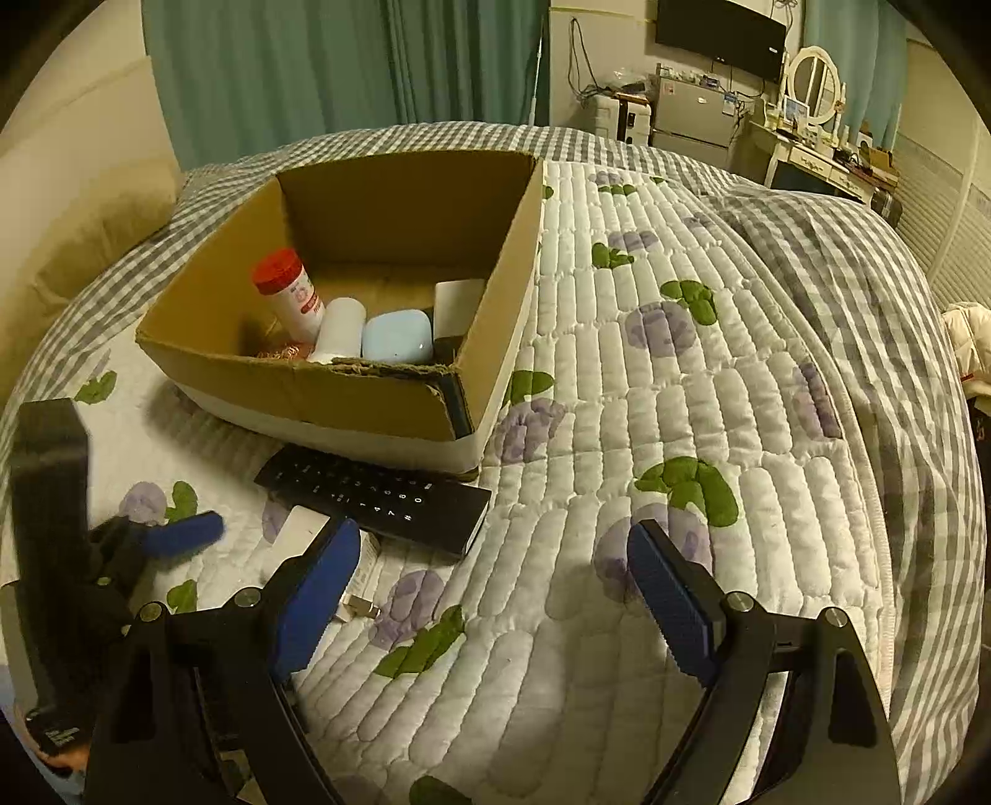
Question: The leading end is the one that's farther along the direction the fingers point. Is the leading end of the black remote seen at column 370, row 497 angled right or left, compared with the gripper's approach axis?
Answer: Left.

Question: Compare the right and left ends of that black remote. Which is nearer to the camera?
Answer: The right end.

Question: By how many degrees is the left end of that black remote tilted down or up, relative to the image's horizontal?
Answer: 16 degrees up.

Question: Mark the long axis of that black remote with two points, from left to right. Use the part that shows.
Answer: column 259, row 461 and column 485, row 525

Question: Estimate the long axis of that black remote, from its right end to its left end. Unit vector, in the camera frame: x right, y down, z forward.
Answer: x=-0.95, y=-0.12, z=0.28

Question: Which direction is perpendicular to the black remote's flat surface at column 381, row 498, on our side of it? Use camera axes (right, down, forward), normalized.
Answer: x=-0.12, y=-0.68, z=-0.72

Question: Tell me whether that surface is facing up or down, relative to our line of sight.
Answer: Up.

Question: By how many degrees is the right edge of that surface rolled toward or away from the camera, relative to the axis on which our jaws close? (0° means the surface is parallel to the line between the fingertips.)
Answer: 7 degrees toward the camera.

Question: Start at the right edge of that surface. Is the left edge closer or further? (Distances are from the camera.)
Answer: Further.

